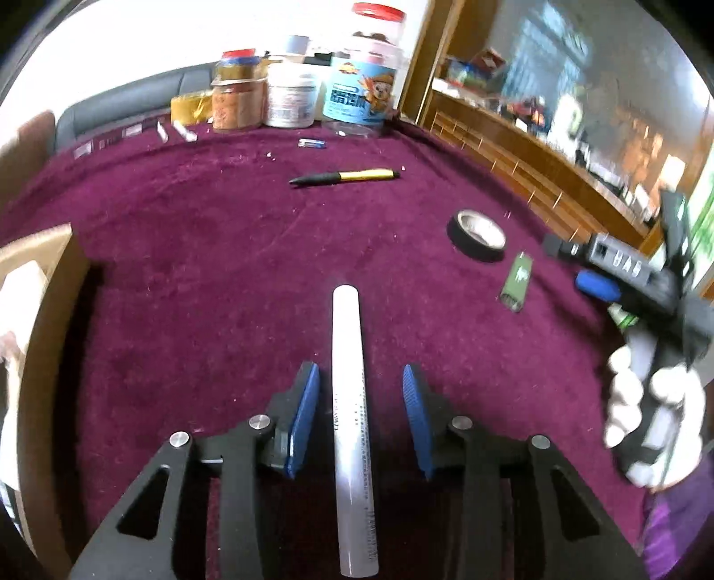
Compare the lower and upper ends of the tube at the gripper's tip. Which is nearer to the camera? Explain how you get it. Ends: upper (345, 284); lower (359, 578)
Axis, lower to upper (right, down, forward): (-0.05, -0.68, 0.73)
Result: lower
